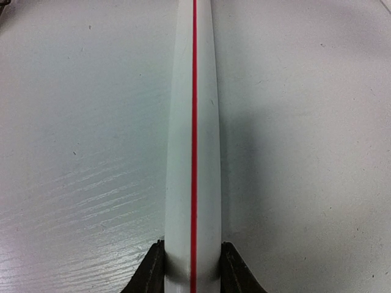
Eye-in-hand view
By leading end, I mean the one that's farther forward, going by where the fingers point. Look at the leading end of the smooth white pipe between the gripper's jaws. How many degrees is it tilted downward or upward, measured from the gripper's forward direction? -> Up by 44°
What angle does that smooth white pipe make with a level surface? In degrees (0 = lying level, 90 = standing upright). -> 1°
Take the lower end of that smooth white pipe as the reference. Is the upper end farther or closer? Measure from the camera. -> Farther
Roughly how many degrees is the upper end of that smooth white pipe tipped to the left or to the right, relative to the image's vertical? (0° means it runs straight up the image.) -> 0°
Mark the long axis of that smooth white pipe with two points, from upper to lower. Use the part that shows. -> (192, 0) and (192, 292)
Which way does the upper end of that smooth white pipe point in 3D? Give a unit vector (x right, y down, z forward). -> [0.00, -0.94, 0.33]
